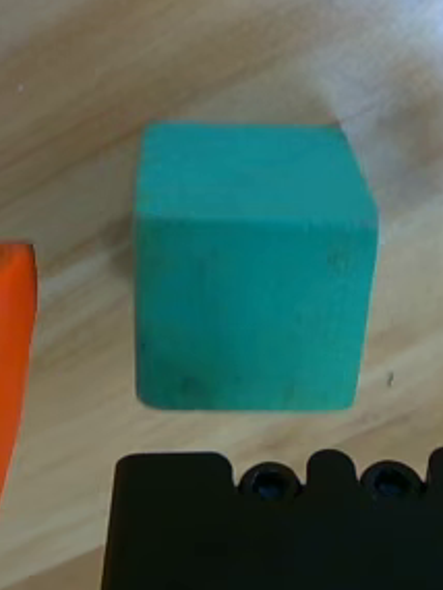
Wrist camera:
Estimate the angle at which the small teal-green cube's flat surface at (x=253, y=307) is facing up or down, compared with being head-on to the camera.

34° down.

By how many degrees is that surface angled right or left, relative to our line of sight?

5° right.

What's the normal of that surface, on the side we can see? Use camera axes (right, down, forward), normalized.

(0.04, 0.55, -0.84)

